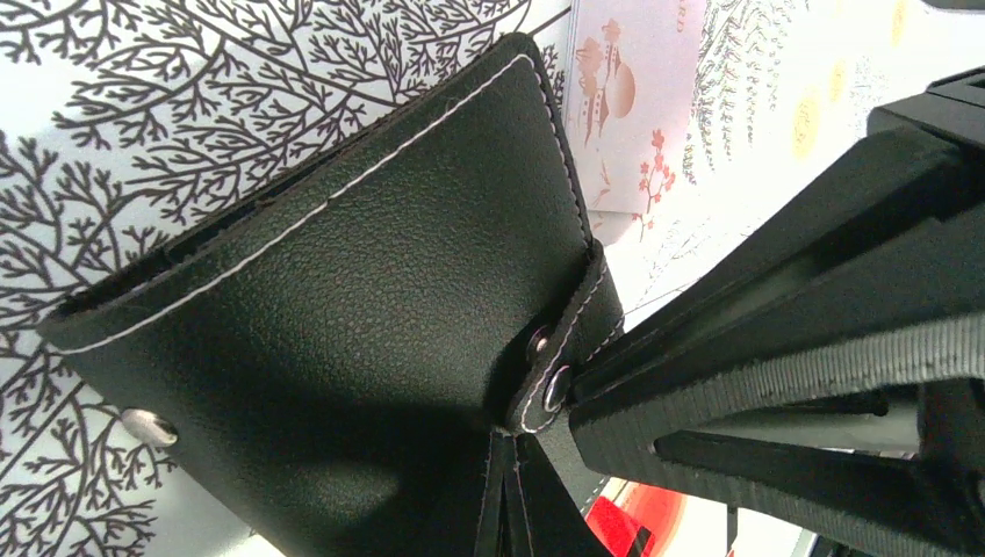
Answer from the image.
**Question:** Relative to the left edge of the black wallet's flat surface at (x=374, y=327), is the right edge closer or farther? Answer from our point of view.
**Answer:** farther

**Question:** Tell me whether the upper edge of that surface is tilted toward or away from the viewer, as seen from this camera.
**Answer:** toward

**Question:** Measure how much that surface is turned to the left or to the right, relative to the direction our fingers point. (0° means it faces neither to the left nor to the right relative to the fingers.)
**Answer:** 42 deg right

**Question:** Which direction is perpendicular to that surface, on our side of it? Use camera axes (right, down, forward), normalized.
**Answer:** (0.65, 0.19, -0.73)

